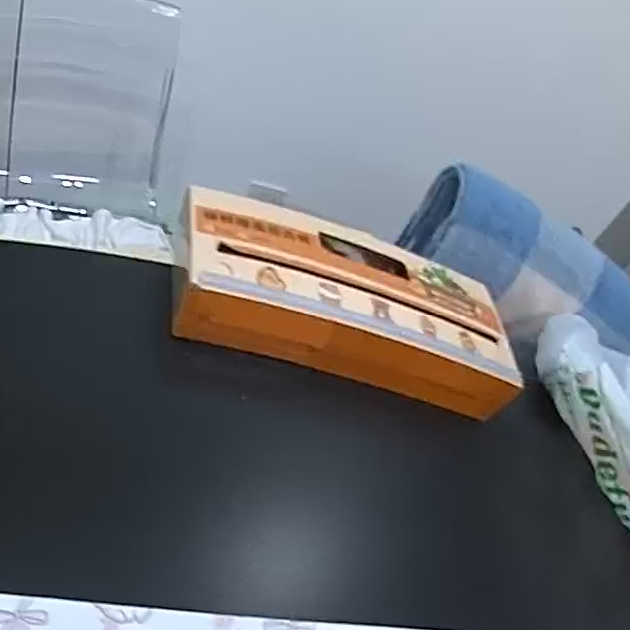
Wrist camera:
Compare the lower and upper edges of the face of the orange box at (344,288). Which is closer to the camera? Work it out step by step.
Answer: Normal (right, down, forward): x=0.43, y=-0.65, z=-0.63
Result: The lower edge.
